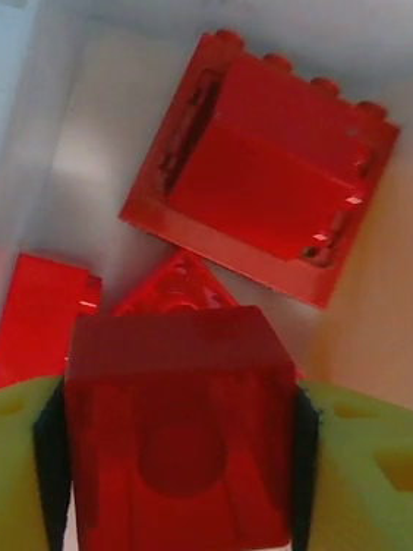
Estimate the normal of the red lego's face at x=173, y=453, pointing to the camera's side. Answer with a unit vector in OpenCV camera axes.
(0.16, 0.18, -0.97)

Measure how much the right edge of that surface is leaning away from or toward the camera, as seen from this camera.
6° away.

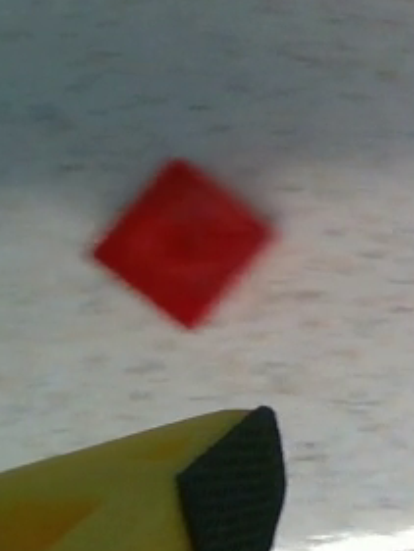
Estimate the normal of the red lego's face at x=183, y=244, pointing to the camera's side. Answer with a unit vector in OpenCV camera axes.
(-0.22, 0.07, -0.97)

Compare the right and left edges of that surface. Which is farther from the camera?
Left.

